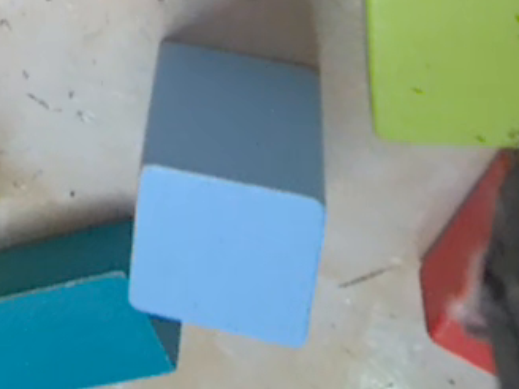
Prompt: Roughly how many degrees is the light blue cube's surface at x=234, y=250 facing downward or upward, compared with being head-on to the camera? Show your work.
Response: Normal (right, down, forward): (-0.06, 0.66, -0.75)
Result: Down by 44 degrees

